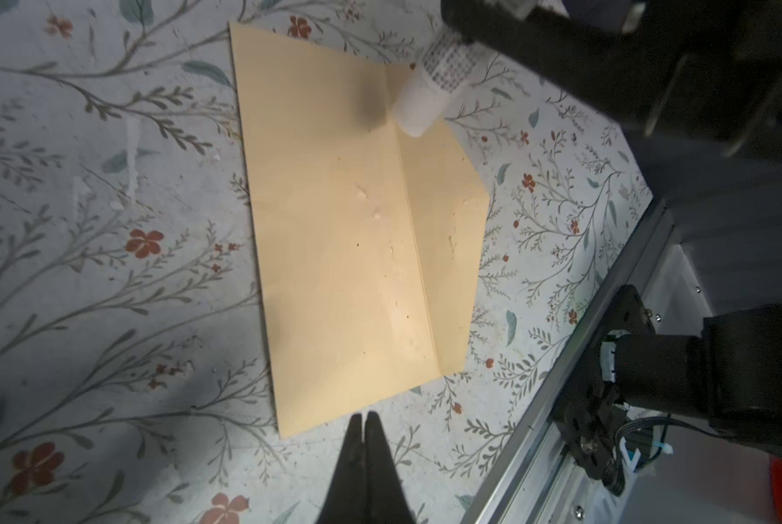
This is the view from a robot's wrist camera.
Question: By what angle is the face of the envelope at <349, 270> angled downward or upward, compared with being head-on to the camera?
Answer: 11° up

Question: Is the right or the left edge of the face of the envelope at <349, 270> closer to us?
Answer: Left

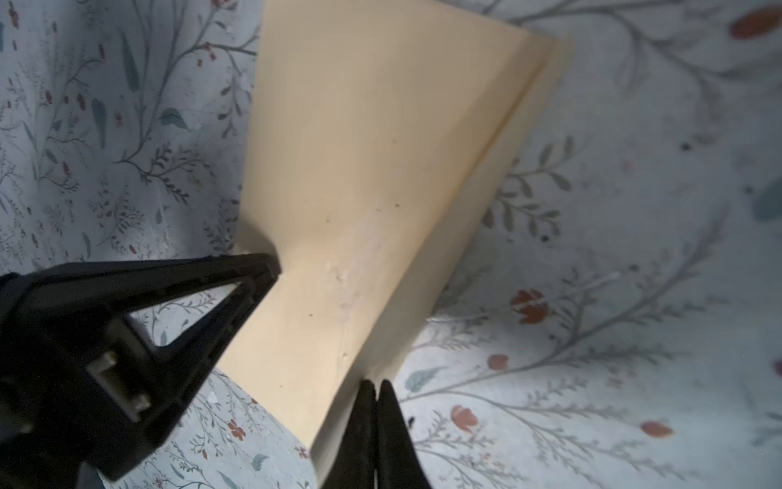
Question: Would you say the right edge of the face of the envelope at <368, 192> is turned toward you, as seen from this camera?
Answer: Yes

